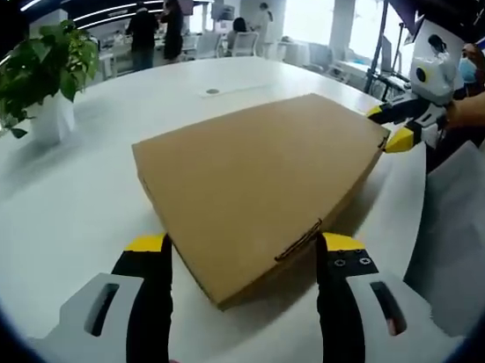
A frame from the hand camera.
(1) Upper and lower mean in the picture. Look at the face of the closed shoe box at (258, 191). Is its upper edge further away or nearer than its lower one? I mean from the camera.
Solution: further away
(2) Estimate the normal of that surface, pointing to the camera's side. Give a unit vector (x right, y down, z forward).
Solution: [0.05, -0.70, -0.72]
